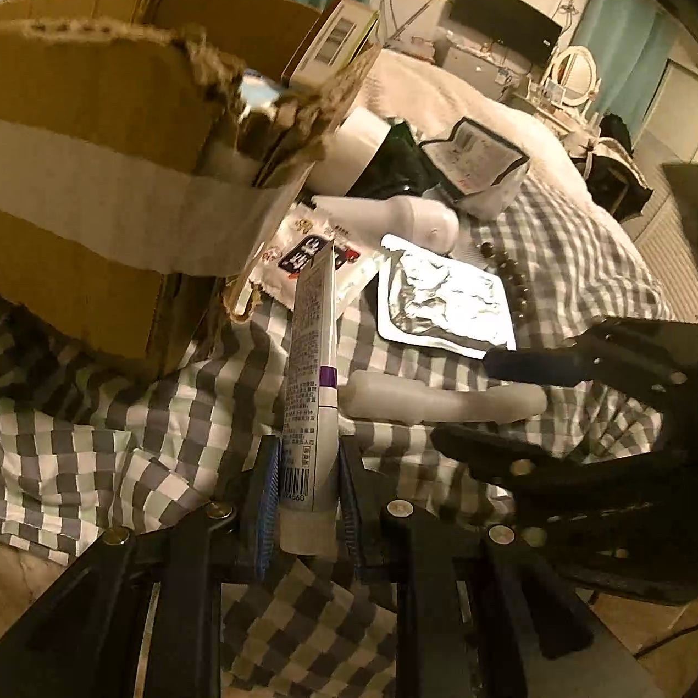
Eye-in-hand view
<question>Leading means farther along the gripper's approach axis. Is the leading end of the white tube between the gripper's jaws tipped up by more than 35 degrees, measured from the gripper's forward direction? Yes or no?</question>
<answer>yes</answer>
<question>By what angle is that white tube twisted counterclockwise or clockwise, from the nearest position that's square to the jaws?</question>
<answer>2 degrees clockwise</answer>
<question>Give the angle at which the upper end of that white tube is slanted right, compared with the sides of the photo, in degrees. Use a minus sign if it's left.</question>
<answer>2</answer>
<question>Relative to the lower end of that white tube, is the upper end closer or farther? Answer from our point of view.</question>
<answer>farther</answer>
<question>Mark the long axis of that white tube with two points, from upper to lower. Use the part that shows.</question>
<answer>x=316, y=243 and x=305, y=554</answer>
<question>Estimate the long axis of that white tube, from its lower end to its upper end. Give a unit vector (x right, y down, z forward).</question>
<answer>(0.00, -0.94, 0.35)</answer>
